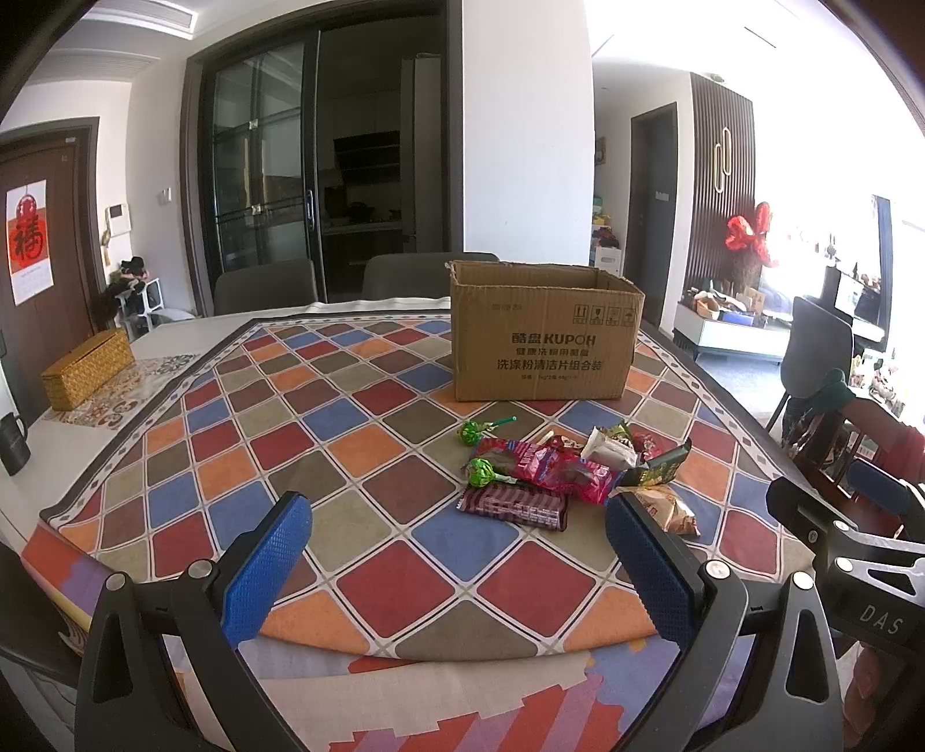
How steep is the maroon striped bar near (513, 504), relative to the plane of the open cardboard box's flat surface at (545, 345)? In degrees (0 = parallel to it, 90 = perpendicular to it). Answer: 18 degrees
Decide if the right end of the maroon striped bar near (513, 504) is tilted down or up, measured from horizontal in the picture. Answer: Down
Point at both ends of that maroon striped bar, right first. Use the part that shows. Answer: (568, 512) and (459, 495)
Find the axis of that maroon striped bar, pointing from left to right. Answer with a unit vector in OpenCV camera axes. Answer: [0.96, 0.10, -0.27]
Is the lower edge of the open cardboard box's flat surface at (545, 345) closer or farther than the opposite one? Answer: Farther
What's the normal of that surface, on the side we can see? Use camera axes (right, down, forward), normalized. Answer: [0.03, 0.50, -0.87]
